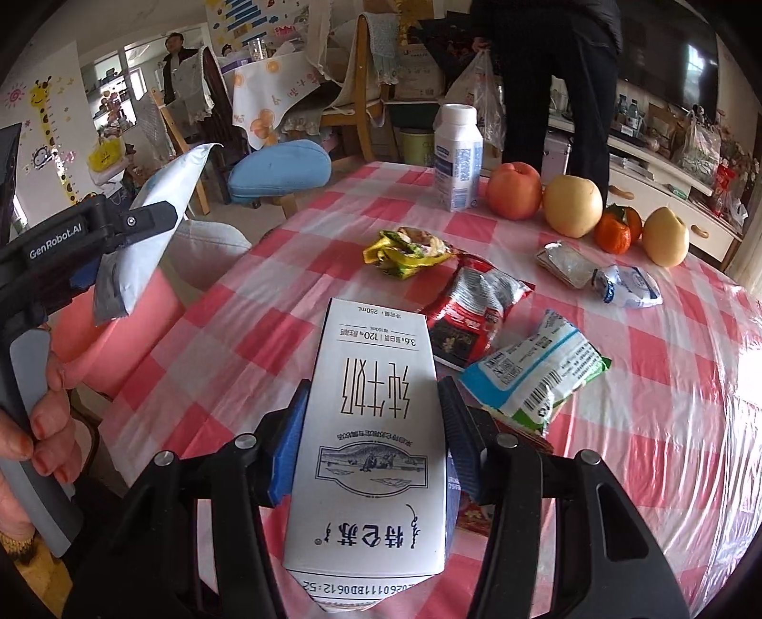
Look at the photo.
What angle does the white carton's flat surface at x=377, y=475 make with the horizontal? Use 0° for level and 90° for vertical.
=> 14 degrees.
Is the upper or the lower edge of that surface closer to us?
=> Lower.
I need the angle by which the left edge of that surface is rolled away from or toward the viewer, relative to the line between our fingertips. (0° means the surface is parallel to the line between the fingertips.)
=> 5 degrees toward.
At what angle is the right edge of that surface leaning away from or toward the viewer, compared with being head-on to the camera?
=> 6 degrees away.
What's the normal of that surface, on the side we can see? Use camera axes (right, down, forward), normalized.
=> [0.10, -0.76, -0.64]
